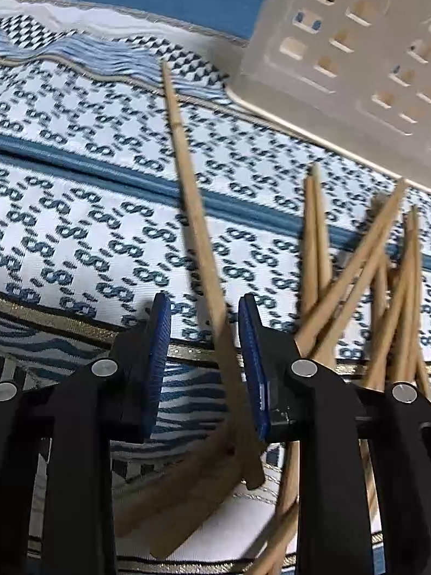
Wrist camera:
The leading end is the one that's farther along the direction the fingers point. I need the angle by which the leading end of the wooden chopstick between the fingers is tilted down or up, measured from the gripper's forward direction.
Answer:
46 deg up
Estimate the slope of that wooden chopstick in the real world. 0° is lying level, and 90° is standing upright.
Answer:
2 deg
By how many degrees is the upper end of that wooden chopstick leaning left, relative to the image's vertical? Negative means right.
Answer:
13
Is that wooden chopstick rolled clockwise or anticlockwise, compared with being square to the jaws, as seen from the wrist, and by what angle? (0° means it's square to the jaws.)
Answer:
16 deg anticlockwise
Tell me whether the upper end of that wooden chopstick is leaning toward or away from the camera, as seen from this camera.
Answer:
away
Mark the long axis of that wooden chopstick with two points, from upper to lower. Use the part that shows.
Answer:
[162, 60] and [258, 487]
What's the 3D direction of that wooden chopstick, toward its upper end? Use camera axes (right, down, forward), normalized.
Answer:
(-0.21, -0.94, 0.27)
